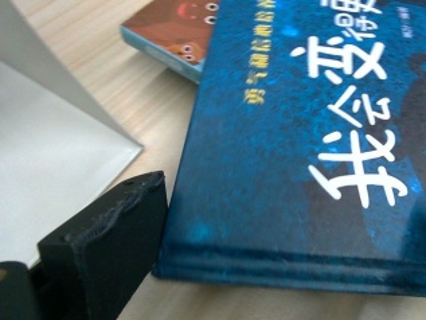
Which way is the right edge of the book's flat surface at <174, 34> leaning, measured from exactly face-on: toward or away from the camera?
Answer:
Toward
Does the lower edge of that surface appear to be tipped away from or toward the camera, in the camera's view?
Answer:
Toward
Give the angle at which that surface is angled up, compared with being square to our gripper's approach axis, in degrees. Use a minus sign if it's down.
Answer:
43
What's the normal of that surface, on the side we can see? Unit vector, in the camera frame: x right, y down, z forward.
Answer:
x=-0.11, y=-0.44, z=-0.89
